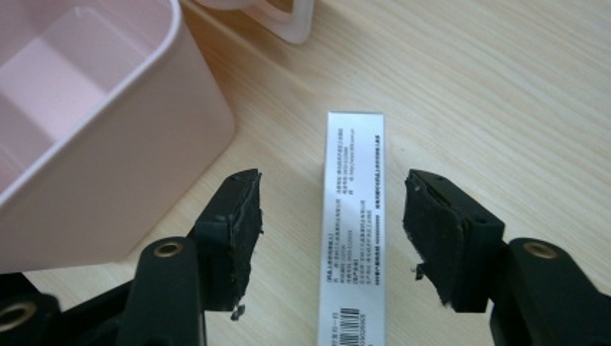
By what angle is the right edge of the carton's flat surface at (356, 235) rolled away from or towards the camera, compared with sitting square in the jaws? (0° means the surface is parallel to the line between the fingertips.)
4 degrees towards

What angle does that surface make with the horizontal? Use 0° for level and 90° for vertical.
2 degrees

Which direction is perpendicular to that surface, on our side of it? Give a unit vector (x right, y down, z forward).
x=-0.06, y=-0.25, z=-0.97

